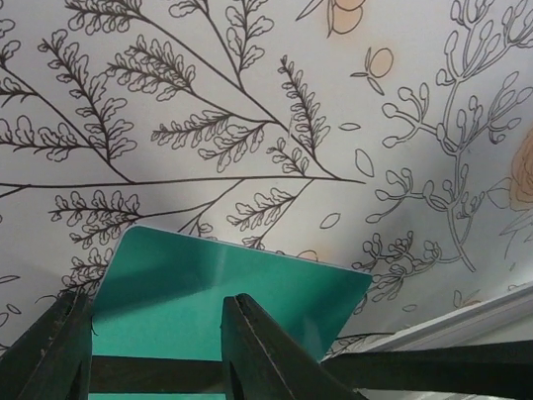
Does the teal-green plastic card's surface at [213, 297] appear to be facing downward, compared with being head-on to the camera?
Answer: Yep
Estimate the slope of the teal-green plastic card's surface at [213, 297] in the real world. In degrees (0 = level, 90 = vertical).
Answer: 1 degree
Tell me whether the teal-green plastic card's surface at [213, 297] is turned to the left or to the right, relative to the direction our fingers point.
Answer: Right
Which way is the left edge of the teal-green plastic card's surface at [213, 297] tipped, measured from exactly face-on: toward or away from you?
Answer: Toward
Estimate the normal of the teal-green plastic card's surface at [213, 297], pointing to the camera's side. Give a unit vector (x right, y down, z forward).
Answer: [0.55, 0.45, -0.70]
